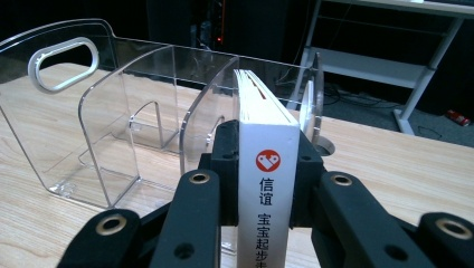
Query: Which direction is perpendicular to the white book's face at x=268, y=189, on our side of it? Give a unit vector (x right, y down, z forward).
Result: x=-0.01, y=0.35, z=-0.94
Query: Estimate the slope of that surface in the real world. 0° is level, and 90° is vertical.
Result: 74°
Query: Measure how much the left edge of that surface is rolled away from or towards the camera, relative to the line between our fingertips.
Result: 1° away from the camera
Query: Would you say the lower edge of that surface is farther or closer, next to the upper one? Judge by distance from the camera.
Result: Farther
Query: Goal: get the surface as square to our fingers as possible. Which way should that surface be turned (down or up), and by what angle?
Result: Turn it 2° up
